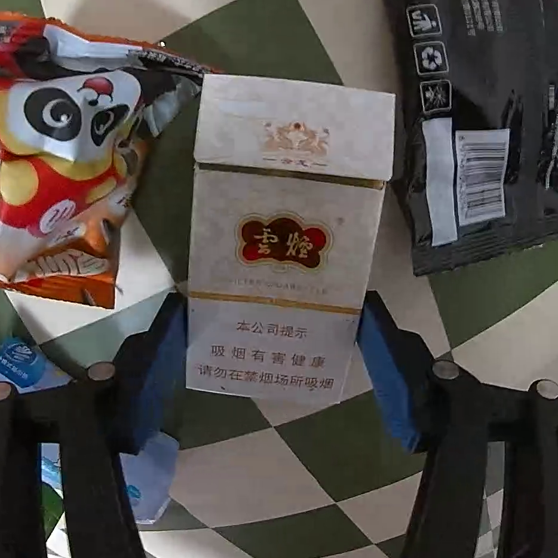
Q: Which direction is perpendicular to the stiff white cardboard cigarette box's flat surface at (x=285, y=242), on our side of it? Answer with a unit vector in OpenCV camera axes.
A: (-0.01, 0.44, -0.90)
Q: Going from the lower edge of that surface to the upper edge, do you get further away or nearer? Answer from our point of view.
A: Nearer.
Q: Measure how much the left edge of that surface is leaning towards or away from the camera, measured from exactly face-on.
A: 1° towards.
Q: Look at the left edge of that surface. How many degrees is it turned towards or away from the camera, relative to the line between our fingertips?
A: 2° away.
